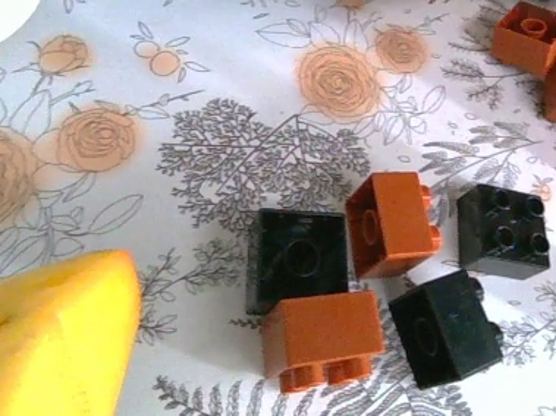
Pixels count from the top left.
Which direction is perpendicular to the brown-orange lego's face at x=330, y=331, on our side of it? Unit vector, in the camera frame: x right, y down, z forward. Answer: x=0.21, y=-0.35, z=-0.92
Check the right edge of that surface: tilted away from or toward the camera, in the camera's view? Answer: away from the camera
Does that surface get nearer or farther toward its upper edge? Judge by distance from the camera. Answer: farther
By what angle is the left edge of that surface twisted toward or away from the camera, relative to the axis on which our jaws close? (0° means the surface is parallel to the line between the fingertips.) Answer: toward the camera by 20 degrees
